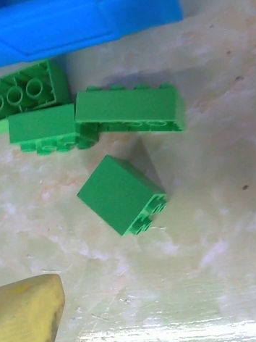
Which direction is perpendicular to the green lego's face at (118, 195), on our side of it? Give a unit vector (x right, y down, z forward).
x=-0.34, y=-0.08, z=-0.94

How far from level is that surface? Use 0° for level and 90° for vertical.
1°

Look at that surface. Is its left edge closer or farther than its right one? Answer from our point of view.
farther

